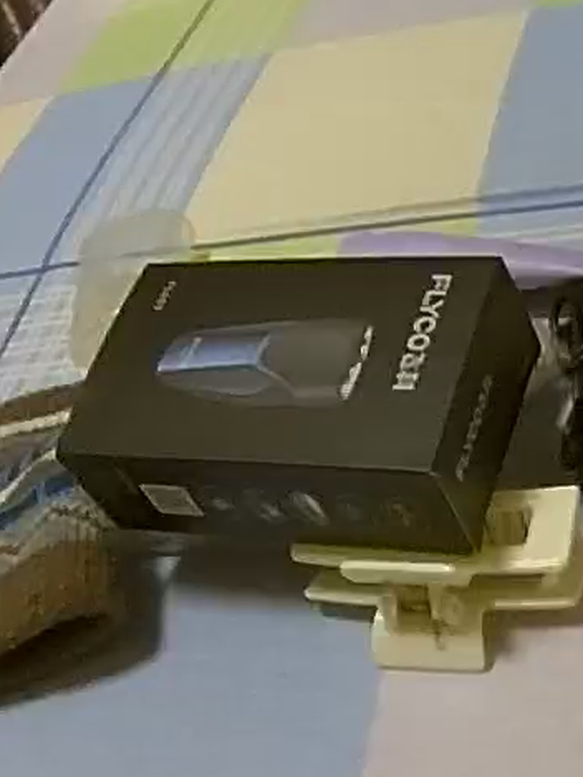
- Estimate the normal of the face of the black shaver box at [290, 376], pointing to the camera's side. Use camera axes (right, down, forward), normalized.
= [-0.36, -0.60, -0.71]
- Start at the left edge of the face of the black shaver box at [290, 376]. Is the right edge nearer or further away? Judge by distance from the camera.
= Nearer.
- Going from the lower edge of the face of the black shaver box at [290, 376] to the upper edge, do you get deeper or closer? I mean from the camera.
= Deeper.
